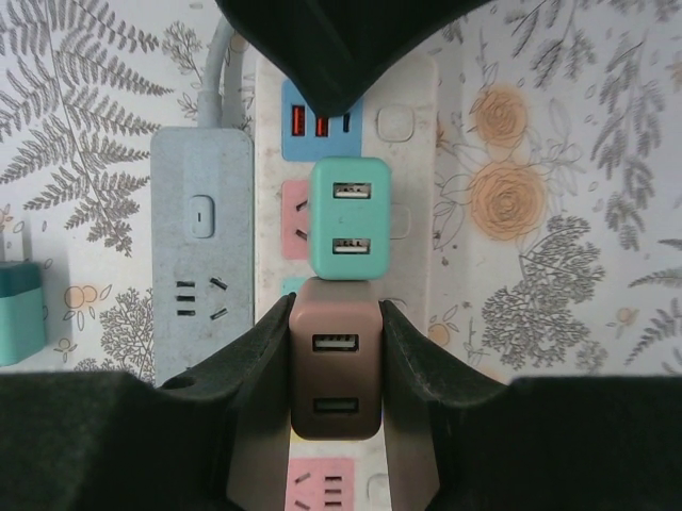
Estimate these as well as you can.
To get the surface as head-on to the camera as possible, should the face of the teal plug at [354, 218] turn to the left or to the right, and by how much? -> Turn it 4 degrees left
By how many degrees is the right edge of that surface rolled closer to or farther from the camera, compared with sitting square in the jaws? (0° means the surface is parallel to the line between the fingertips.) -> 3 degrees farther
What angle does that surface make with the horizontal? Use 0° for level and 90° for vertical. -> 1 degree
